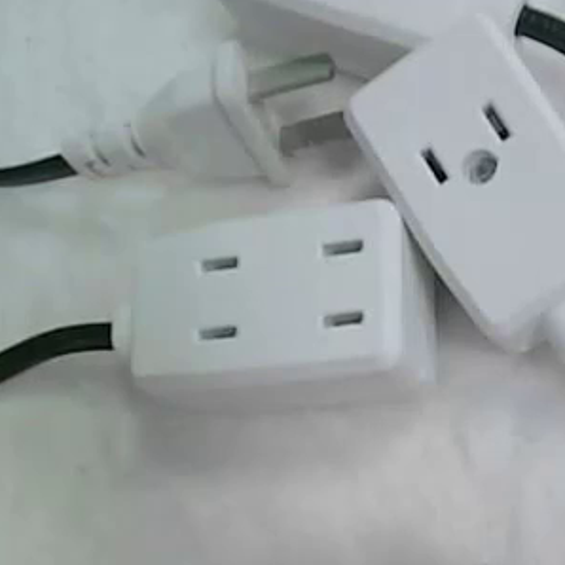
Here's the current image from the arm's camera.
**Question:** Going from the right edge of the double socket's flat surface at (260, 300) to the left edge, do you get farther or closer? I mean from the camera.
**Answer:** Farther.

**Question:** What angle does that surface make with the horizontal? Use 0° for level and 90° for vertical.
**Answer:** 2 degrees.

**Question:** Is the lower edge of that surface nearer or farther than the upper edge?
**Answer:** Nearer.

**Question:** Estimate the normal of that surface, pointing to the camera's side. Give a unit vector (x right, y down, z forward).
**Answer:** [-0.47, -0.37, -0.80]

